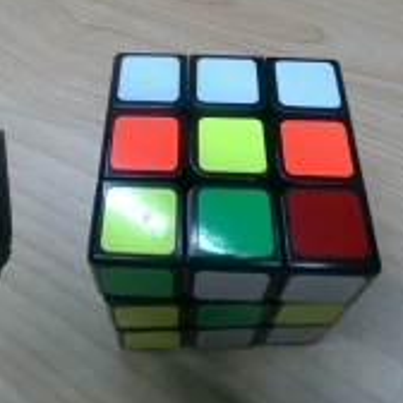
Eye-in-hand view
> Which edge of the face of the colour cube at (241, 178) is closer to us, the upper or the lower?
The lower edge
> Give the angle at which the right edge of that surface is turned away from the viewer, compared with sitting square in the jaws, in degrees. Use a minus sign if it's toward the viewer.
-1
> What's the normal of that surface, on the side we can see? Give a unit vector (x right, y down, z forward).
[0.06, -0.47, -0.88]
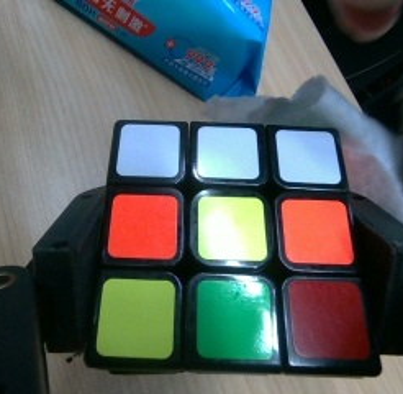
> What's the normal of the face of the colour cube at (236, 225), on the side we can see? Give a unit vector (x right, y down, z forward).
[0.04, -0.45, -0.89]
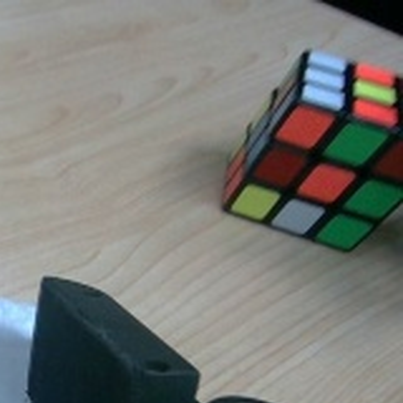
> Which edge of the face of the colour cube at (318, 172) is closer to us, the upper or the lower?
The upper edge
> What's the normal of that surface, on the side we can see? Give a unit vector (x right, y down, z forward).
[-0.06, 0.52, -0.85]
